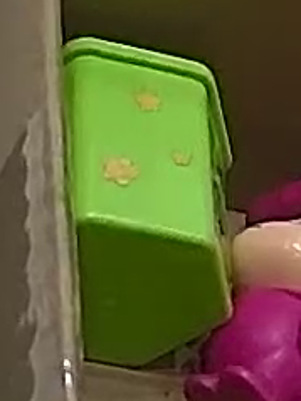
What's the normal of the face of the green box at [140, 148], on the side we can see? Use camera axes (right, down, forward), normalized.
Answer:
x=0.31, y=-0.61, z=-0.73
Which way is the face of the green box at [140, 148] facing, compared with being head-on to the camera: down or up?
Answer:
up
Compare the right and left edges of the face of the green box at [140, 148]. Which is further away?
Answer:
the right edge
